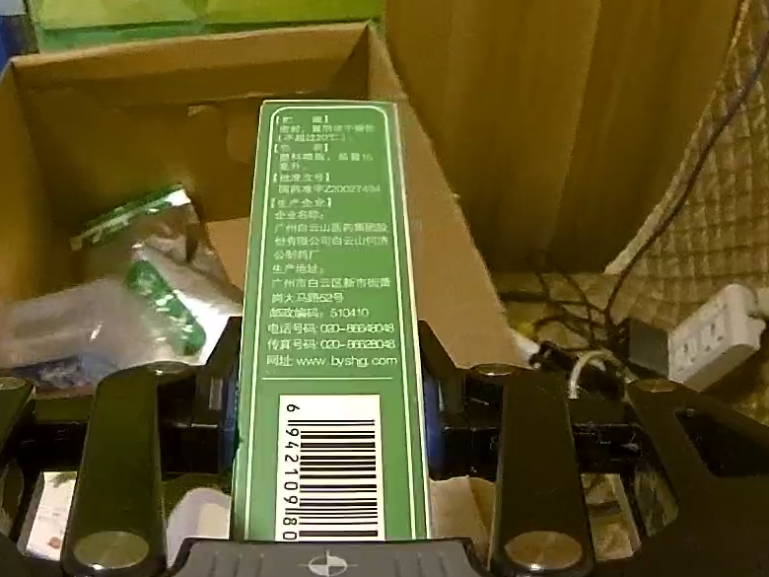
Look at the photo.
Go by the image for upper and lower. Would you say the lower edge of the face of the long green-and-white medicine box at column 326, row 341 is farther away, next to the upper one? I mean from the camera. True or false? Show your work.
Normal (right, down, forward): (0.06, -0.56, -0.83)
Result: false
